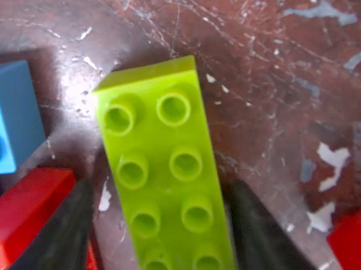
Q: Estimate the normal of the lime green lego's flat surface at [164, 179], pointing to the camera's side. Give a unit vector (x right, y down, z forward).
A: [0.01, 0.47, -0.88]
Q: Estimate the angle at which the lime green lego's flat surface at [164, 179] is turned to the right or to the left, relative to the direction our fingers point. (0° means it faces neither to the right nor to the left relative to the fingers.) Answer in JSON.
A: {"direction": "left", "degrees": 5}
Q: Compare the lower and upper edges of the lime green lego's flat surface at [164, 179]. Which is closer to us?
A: the upper edge
